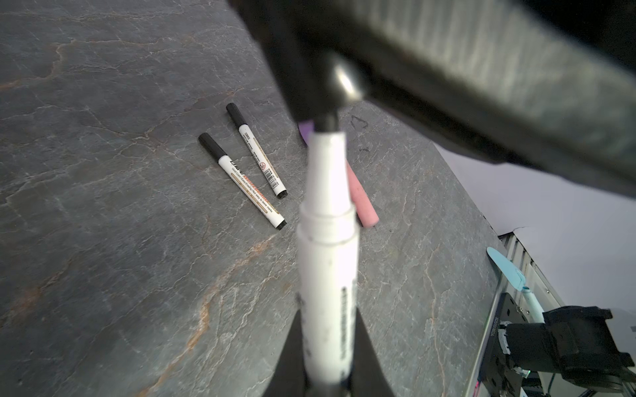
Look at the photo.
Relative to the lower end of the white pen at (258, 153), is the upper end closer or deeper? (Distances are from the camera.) Deeper.
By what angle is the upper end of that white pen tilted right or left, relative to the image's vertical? 31 deg left.
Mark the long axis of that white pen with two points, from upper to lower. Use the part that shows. (228, 103) and (284, 196)
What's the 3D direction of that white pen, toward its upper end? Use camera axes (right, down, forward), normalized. (-0.55, -0.83, 0.14)
